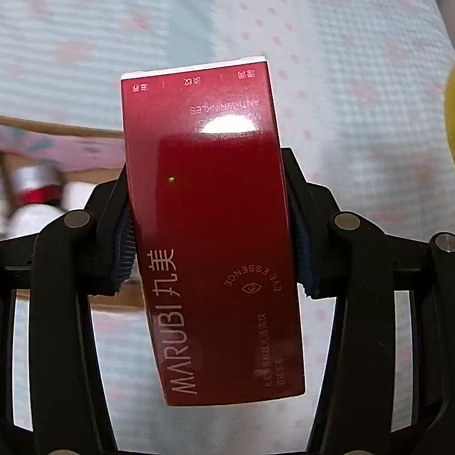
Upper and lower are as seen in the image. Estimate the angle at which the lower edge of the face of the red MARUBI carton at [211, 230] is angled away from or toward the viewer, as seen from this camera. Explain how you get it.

Normal (right, down, forward): (0.02, 0.08, -1.00)
Result: 5 degrees away

